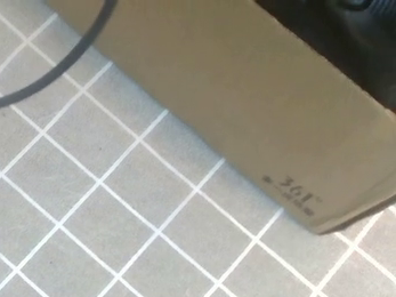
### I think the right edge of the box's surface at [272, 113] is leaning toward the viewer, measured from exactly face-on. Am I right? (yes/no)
Yes

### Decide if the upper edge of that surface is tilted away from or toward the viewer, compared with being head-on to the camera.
Toward

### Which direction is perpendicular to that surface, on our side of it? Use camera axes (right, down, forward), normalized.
x=-0.60, y=0.65, z=-0.47

